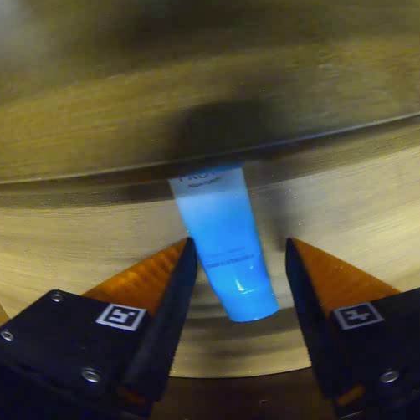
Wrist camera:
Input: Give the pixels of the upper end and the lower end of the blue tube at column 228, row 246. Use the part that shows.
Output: column 204, row 169 and column 255, row 320
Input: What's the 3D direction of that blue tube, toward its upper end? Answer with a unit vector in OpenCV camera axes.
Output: x=-0.25, y=-0.95, z=-0.17
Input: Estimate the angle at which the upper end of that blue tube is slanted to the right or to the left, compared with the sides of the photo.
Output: 18° to the left
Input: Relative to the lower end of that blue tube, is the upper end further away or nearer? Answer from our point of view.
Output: Nearer
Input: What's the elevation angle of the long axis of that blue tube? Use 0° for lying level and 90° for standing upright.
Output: 2°
